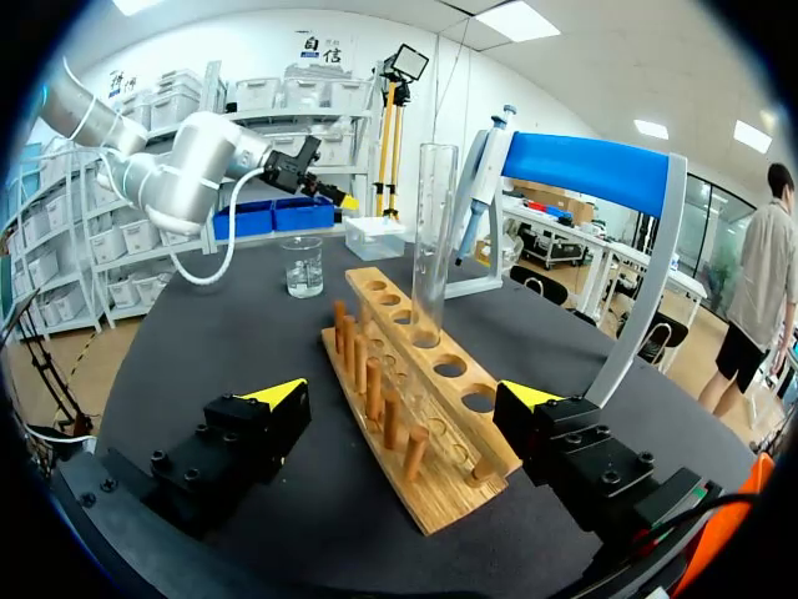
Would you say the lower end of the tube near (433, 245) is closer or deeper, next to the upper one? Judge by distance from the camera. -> deeper
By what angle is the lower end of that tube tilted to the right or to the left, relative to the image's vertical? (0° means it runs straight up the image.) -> left by 5 degrees
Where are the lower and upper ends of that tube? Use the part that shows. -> (423, 346) and (440, 144)
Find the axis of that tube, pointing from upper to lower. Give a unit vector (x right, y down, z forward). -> (-0.03, 0.86, 0.51)
